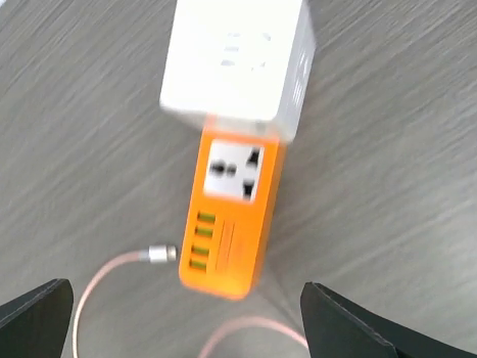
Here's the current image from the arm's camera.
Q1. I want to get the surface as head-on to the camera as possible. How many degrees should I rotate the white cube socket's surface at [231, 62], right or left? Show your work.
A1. Normal (right, down, forward): [-0.23, -0.01, -0.97]
Result: turn it right by 15 degrees

